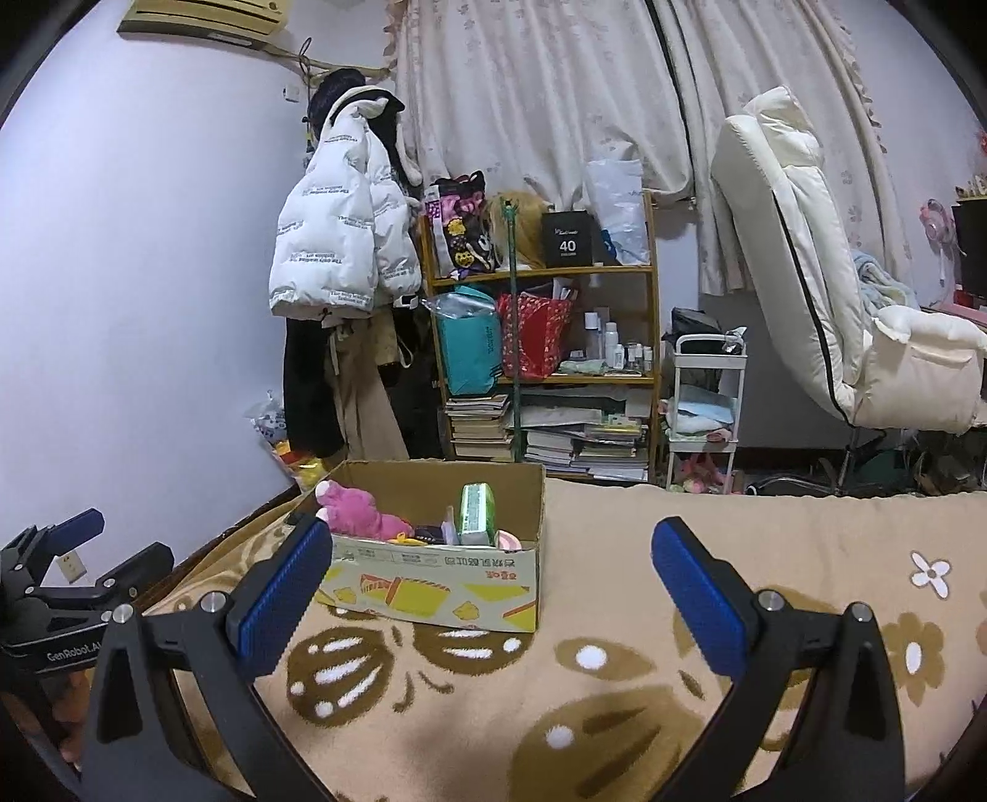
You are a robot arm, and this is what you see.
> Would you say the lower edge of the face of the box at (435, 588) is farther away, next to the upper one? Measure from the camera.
Yes.
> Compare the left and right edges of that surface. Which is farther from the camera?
The left edge.
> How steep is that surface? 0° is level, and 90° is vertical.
88 degrees.
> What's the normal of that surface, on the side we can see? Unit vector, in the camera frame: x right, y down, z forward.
x=-0.13, y=0.34, z=-0.93
